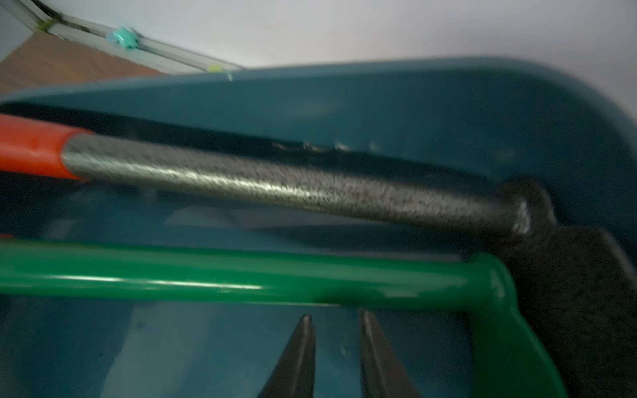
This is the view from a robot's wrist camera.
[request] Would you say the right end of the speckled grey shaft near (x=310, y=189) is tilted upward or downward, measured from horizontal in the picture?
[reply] down
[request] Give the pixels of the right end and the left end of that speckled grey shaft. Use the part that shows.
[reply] (x=518, y=220) and (x=61, y=152)
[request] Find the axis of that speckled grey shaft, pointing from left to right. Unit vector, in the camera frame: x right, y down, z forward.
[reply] (0.99, 0.14, -0.07)
